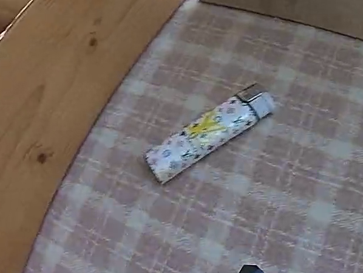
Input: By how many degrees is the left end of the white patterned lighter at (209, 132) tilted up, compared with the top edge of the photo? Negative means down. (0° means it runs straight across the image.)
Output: -35
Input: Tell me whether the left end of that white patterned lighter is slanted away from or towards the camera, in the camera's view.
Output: Towards
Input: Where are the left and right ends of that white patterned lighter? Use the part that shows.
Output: (152, 174) and (268, 92)
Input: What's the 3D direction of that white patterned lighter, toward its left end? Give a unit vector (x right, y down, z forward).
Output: x=-0.82, y=0.56, z=-0.07
